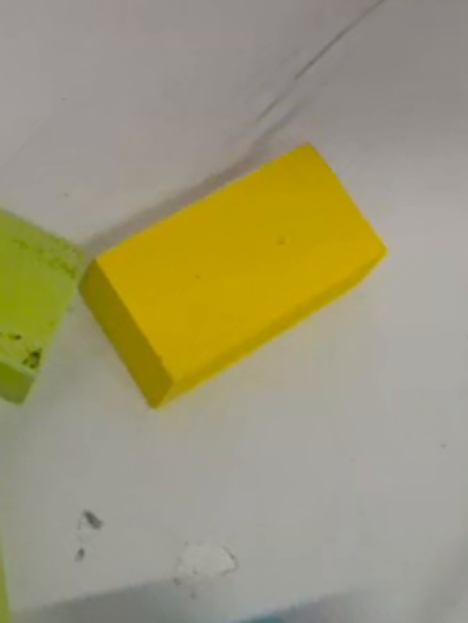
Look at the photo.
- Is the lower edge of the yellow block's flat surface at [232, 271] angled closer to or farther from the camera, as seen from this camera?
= closer
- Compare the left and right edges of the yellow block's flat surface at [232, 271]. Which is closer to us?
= left
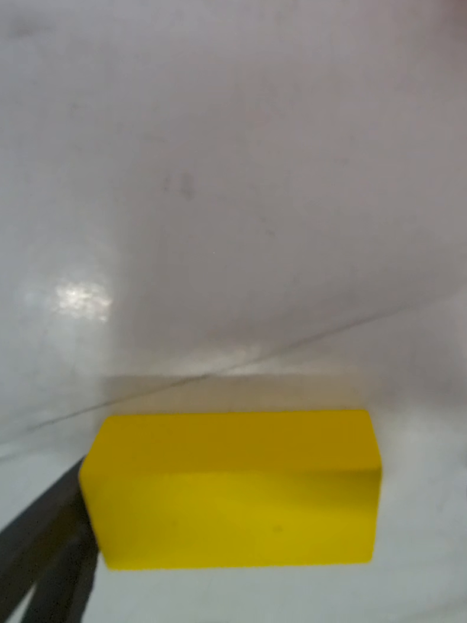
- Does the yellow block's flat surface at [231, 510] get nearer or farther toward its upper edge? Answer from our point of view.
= nearer
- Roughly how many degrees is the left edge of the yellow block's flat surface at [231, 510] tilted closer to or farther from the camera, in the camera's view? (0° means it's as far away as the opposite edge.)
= farther by 6°
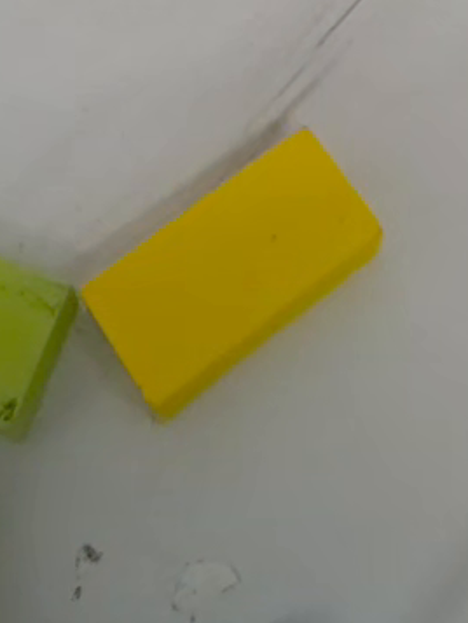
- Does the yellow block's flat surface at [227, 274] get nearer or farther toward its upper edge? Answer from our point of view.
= farther
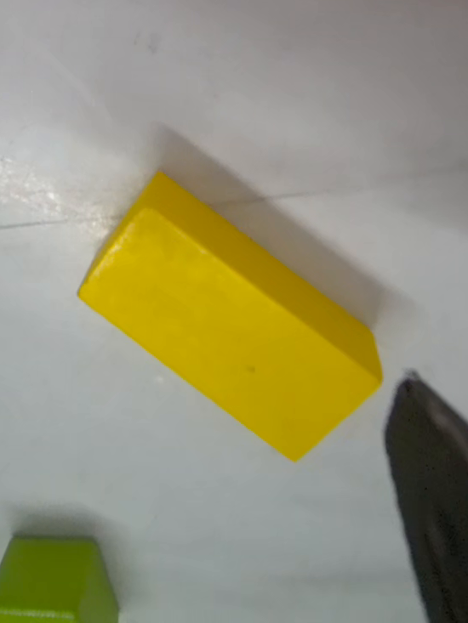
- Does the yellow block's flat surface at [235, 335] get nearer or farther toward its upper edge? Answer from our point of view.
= nearer
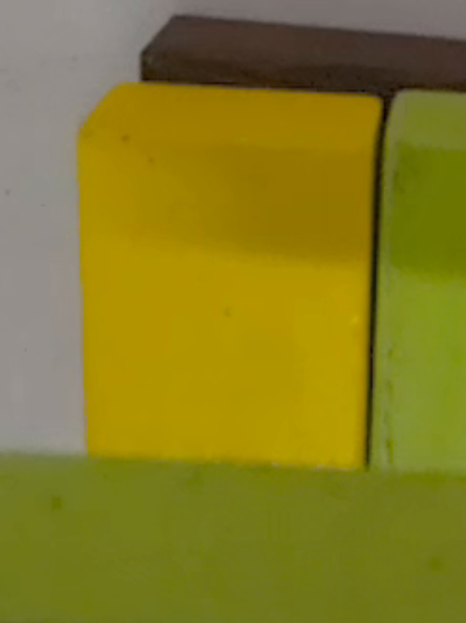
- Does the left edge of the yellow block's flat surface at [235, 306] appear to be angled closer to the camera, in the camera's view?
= no
